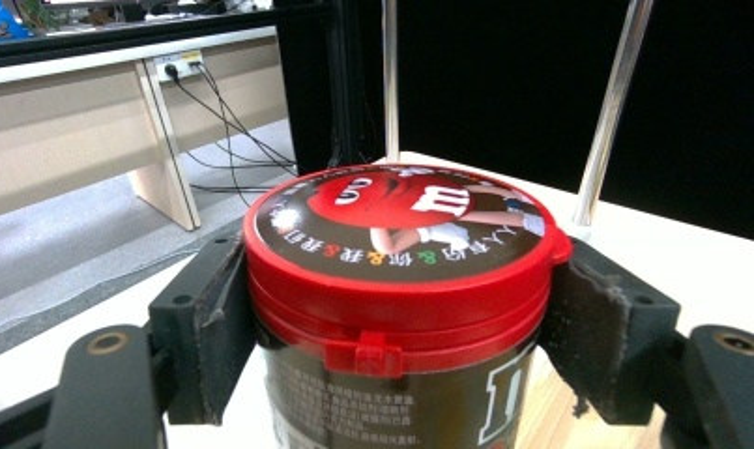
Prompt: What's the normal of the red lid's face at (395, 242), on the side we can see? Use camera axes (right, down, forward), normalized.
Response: (0.00, -0.87, -0.49)

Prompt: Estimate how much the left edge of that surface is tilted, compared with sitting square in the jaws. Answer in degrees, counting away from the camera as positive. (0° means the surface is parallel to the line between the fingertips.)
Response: 1

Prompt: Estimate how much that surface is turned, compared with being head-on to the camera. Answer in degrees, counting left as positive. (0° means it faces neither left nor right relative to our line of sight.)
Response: -3

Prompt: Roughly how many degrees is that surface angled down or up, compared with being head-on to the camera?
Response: 58 deg up

